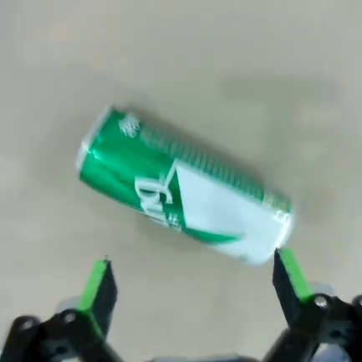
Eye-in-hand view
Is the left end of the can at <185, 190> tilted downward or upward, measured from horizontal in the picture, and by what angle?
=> up by 28 degrees
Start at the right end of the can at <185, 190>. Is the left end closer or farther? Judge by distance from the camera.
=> closer
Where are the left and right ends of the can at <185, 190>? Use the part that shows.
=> <86, 135> and <285, 242>
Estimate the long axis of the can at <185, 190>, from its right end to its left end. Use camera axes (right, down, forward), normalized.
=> [-0.87, -0.48, -0.11]
